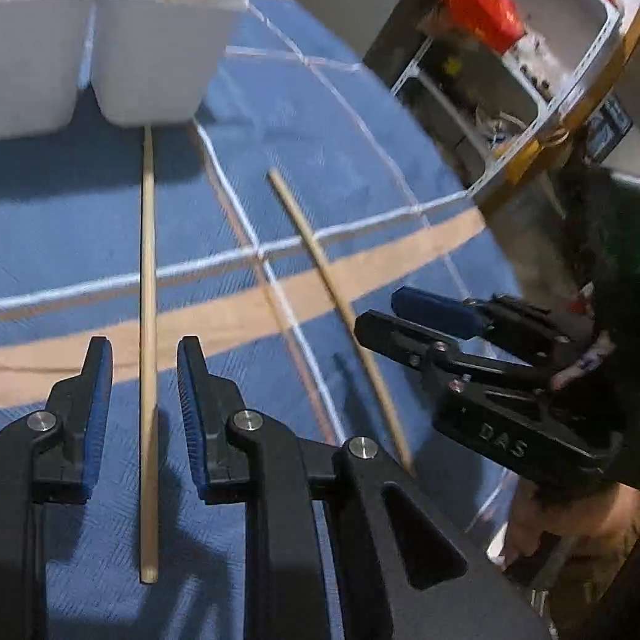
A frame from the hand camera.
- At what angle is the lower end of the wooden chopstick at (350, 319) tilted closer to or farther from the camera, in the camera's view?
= closer by 3°
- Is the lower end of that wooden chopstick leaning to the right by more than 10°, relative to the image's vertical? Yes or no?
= yes
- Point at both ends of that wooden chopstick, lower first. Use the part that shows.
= (410, 474) and (269, 171)
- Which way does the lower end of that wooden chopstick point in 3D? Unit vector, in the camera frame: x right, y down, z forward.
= (0.44, 0.89, -0.08)
